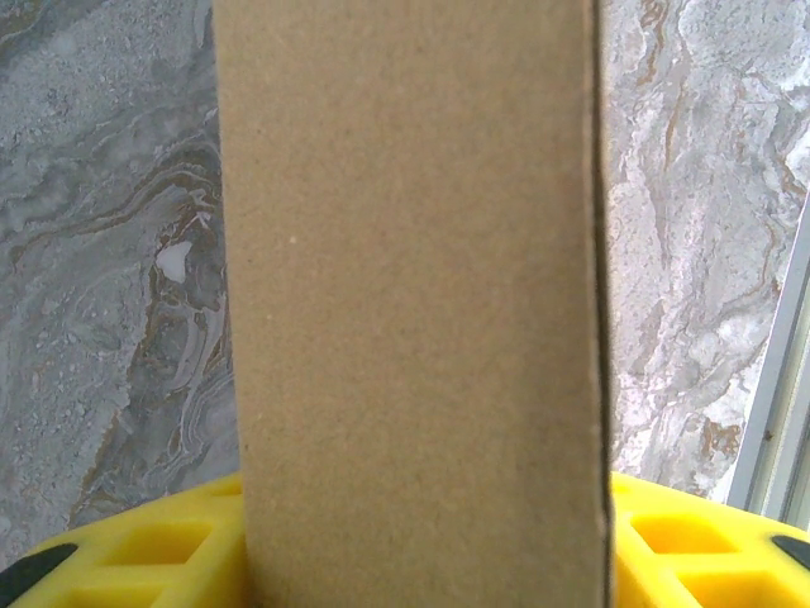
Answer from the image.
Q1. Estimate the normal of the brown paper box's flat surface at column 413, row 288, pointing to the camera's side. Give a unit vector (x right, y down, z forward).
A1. (-0.18, 0.12, -0.98)

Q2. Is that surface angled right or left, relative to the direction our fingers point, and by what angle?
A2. Left by 10°

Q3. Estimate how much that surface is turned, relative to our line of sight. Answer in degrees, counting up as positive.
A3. -5

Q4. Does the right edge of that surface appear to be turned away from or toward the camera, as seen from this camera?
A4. Toward

